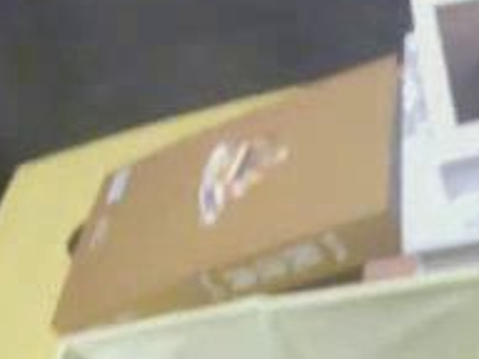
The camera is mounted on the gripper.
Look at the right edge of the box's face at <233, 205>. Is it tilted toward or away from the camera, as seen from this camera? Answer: Toward the camera
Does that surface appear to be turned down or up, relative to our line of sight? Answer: Up
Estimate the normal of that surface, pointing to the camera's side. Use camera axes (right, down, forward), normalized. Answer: (-0.52, -0.68, -0.51)
